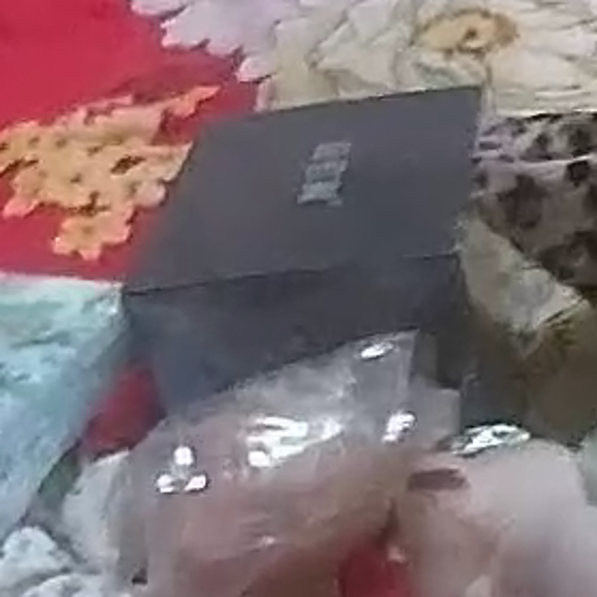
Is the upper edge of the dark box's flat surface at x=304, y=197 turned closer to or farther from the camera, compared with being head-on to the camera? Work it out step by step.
Normal (right, down, forward): (-0.25, -0.79, -0.56)
Result: Farther.
